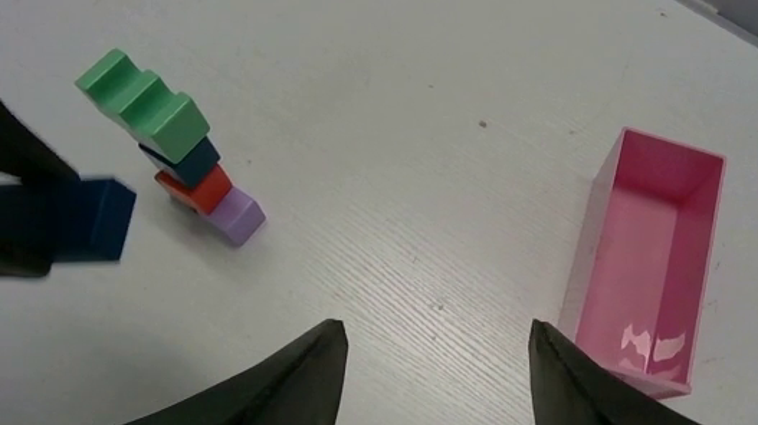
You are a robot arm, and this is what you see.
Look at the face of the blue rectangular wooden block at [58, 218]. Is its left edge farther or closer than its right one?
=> farther
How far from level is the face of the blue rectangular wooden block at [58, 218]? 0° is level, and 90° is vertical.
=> 16°
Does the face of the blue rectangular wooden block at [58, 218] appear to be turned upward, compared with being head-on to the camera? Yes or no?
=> yes
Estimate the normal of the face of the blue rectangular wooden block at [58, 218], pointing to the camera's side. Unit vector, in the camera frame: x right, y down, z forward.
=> (-0.34, -0.40, -0.85)
